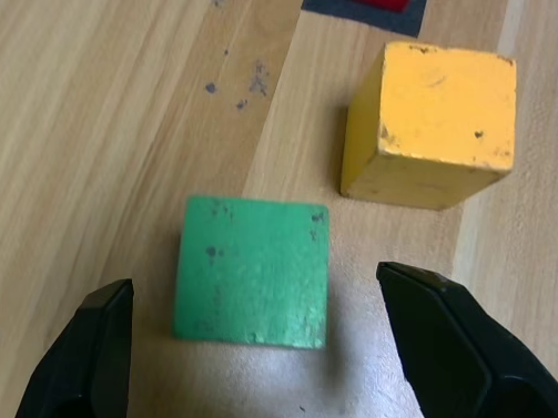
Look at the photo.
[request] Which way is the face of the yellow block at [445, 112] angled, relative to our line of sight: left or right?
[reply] Right.
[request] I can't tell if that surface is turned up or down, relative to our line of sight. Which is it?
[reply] Up.
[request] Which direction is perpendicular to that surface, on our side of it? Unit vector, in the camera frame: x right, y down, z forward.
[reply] [0.14, -0.33, -0.93]
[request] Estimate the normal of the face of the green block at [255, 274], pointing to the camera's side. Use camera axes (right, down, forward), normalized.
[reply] [0.14, -0.32, -0.94]
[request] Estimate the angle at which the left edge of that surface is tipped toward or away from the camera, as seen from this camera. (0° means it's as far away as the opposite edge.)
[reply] Toward by 5°.
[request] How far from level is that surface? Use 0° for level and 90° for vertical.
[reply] 1°.
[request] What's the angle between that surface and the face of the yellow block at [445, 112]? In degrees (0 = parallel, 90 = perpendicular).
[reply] 1°.
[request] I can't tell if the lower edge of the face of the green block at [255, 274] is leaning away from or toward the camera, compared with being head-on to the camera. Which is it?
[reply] Toward.
